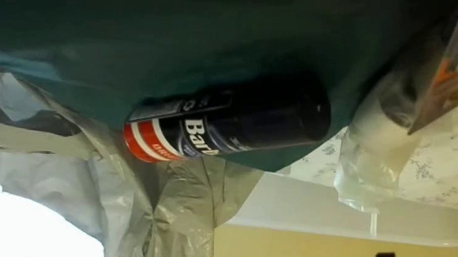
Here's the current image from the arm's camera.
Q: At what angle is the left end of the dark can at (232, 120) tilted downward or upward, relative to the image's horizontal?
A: downward by 10 degrees
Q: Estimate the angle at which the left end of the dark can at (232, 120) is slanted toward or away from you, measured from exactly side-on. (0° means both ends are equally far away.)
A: away from me by 35 degrees
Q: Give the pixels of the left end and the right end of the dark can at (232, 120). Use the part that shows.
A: (123, 139) and (329, 102)
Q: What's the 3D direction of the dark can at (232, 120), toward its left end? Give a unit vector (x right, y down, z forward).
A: x=-0.81, y=0.17, z=0.56
